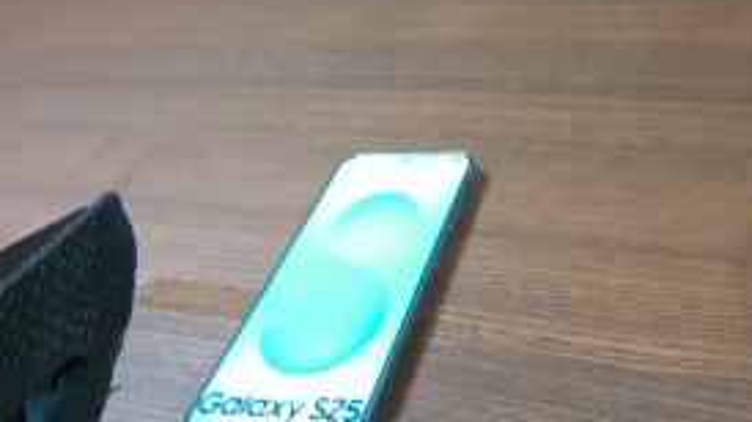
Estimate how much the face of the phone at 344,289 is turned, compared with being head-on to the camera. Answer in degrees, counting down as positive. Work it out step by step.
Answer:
Normal (right, down, forward): (-0.29, -0.74, -0.60)
Result: -47
